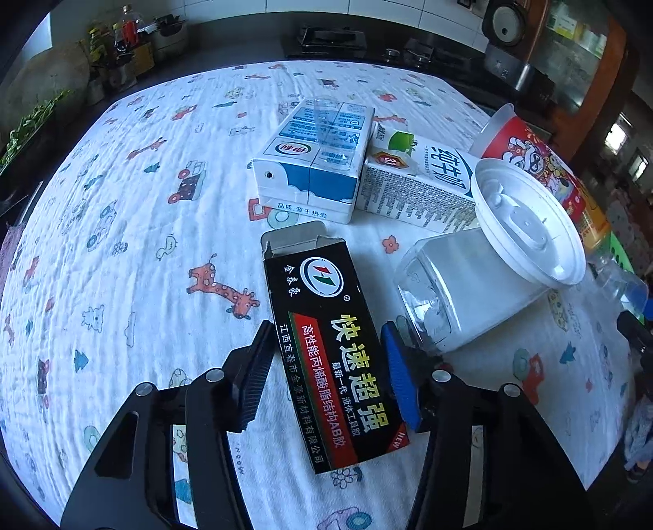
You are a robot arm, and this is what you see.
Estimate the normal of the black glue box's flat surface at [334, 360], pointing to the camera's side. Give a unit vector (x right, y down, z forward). [0.06, -0.49, -0.87]
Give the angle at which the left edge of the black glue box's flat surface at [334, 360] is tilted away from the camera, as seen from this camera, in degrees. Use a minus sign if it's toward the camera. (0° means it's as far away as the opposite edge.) -5
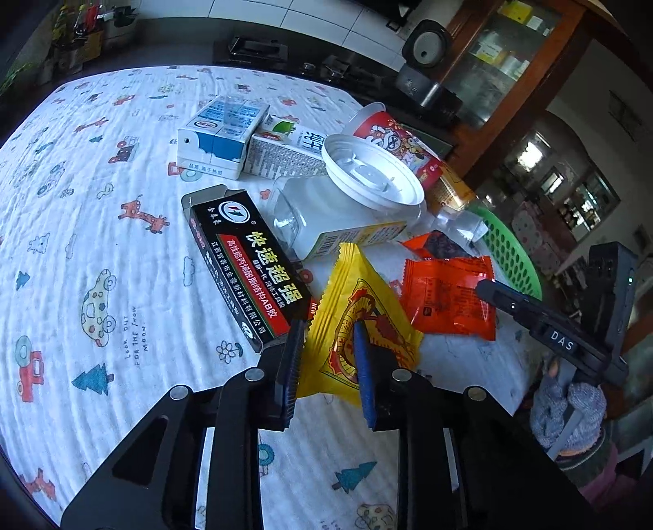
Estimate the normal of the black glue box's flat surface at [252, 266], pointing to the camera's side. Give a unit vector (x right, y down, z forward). [0.38, -0.54, -0.75]
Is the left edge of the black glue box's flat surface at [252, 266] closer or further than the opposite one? closer
